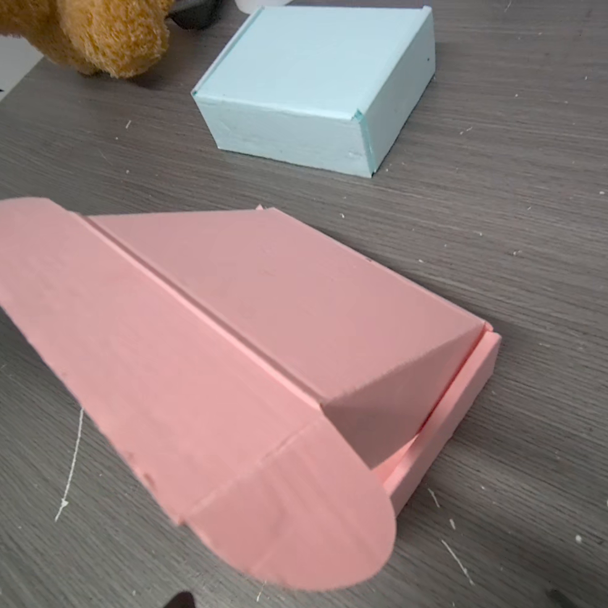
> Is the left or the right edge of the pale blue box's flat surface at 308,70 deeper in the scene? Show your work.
Normal (right, down, forward): [-0.37, -0.53, -0.76]
Result: left
